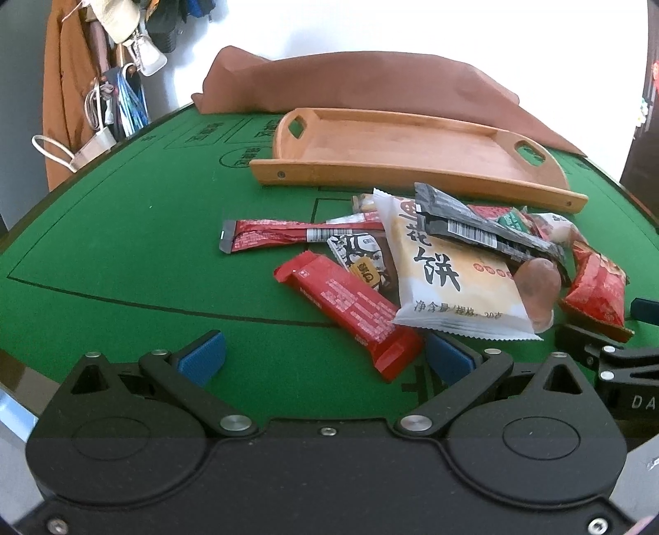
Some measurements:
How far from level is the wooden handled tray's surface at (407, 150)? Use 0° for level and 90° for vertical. 1°
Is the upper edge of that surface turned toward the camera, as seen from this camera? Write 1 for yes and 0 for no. 0
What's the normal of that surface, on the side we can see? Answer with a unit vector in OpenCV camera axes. (0.02, -0.76, -0.66)
